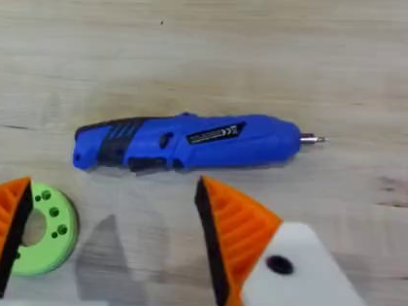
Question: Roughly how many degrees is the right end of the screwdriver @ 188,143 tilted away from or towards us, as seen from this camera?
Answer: 1° away

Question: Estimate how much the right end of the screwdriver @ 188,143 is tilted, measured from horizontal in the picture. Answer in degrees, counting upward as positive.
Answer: 2

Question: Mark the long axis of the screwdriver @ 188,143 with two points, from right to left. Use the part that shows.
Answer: 325,139 and 71,146

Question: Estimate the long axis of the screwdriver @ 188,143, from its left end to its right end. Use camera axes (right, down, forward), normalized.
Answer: (1.00, -0.02, 0.05)

